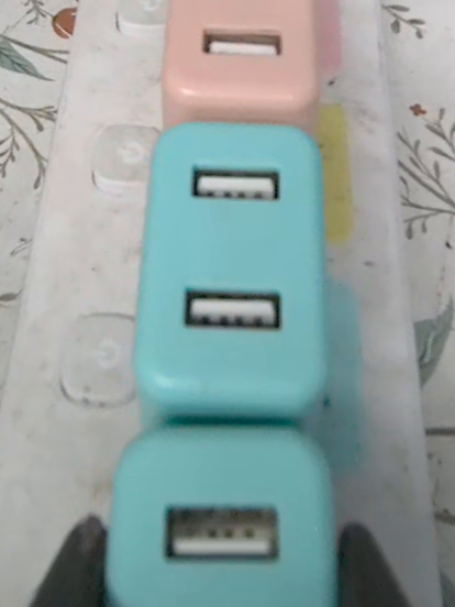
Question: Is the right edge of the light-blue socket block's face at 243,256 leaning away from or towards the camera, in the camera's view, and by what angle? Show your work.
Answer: Normal (right, down, forward): x=0.01, y=-0.38, z=-0.92
Result: 2° away from the camera

